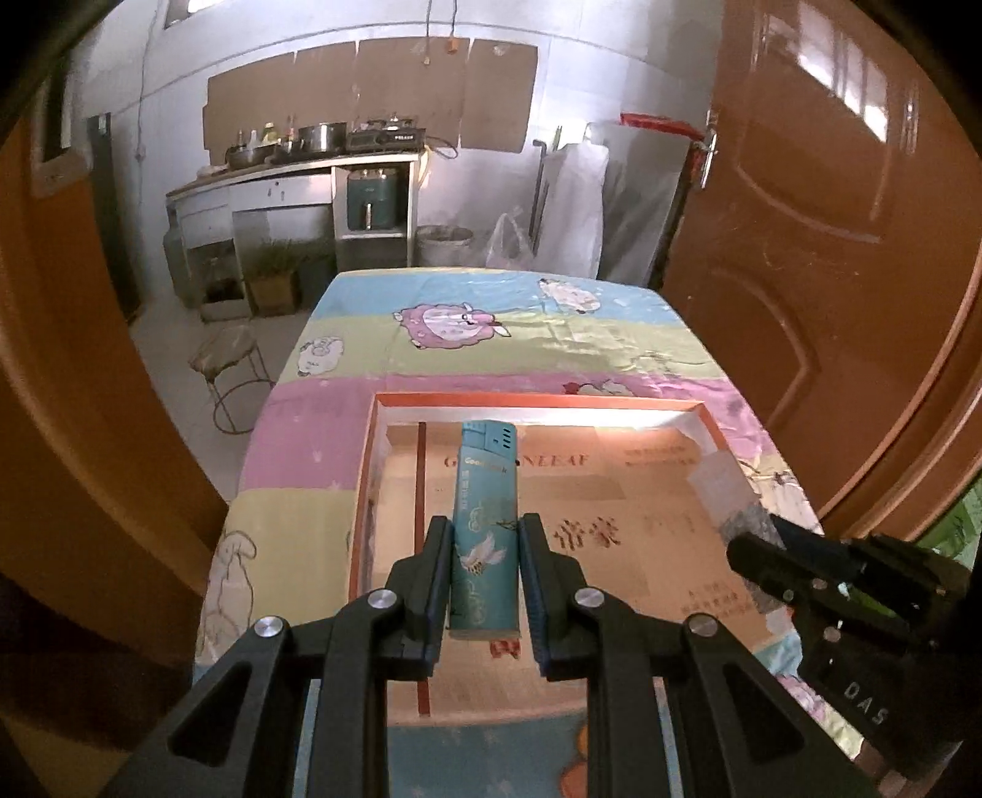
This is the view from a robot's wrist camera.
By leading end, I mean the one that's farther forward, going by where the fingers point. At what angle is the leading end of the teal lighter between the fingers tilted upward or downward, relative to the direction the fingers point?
37° upward.

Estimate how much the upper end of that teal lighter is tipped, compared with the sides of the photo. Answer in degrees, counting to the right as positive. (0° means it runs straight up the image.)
1

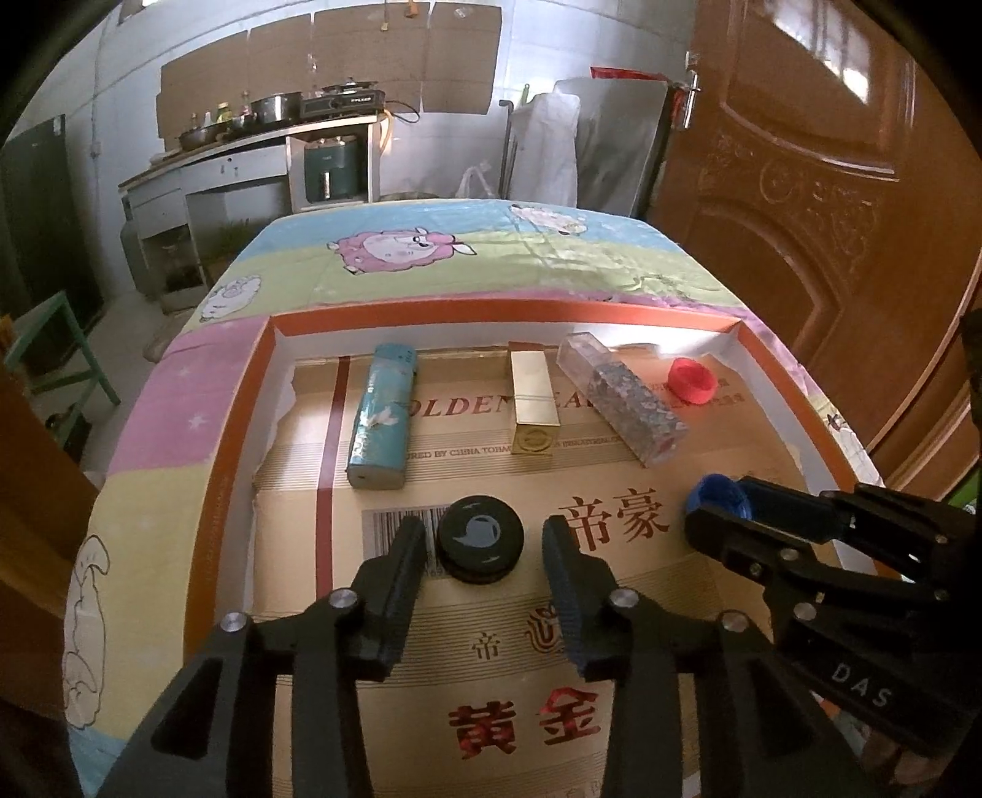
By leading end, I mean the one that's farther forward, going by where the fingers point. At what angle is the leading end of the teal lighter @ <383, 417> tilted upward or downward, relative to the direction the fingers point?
31° upward.

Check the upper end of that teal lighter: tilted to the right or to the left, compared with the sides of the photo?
To the right.

